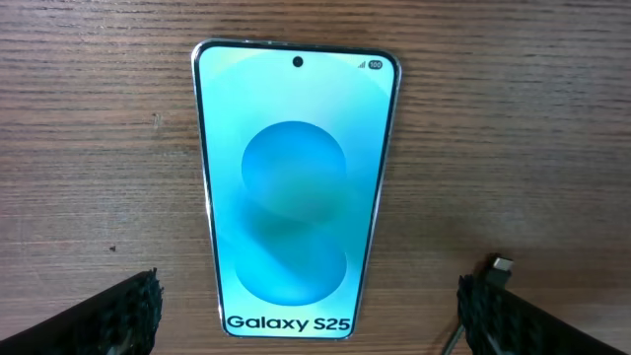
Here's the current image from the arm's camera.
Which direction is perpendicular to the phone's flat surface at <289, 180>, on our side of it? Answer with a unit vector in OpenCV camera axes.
[0.04, 0.44, -0.90]
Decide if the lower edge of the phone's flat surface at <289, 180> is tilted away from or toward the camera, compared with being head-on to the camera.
Away
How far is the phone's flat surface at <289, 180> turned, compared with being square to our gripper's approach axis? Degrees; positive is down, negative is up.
0
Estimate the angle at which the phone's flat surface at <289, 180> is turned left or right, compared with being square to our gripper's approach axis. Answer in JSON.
{"direction": "right", "degrees": 3}
